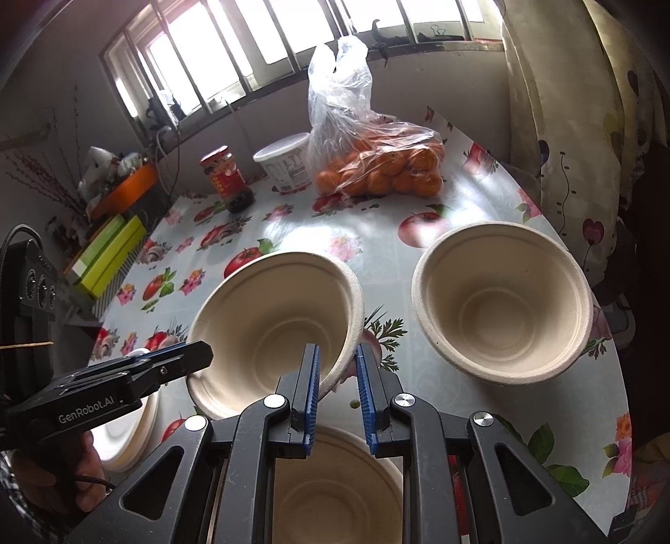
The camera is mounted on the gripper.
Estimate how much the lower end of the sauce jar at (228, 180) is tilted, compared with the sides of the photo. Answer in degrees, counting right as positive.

28

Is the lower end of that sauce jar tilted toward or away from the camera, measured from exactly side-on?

away

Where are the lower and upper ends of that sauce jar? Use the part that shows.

(244, 209) and (213, 151)

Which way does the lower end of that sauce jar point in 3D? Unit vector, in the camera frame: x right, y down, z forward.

(0.29, 0.71, 0.65)

